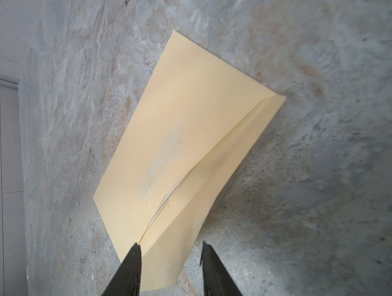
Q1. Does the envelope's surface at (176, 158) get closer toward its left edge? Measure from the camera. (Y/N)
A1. N

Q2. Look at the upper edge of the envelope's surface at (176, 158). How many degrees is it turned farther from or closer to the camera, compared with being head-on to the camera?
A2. Farther by 2°

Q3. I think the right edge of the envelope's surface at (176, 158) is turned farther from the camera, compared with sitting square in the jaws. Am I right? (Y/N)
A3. N

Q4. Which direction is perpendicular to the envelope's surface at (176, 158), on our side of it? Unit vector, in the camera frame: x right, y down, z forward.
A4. [-0.51, -0.08, -0.86]

